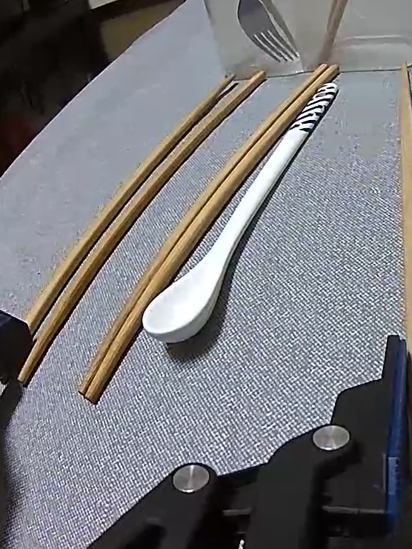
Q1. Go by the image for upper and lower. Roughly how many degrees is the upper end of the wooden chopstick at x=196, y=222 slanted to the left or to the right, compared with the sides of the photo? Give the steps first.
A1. Ends: upper x=331, y=63; lower x=84, y=397
Result: right by 36°

